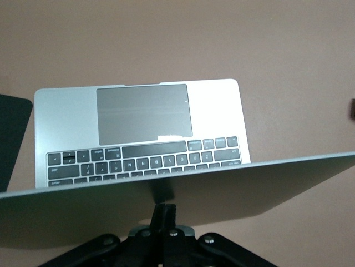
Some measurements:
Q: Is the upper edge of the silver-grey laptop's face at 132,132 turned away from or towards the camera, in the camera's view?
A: Away from the camera.
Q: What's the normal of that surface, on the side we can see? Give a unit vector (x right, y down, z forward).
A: [0.13, -0.19, -0.97]
